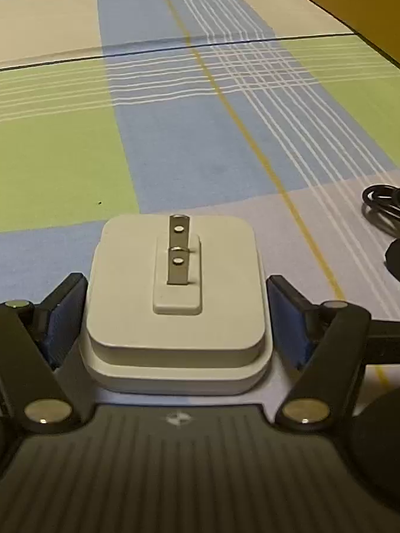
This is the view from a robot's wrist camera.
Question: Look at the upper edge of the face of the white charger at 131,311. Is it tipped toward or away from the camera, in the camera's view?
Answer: away

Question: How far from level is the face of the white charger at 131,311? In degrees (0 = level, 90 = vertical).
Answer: 0°

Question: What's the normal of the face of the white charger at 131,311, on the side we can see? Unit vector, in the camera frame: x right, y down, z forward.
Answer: [0.05, -0.57, -0.82]

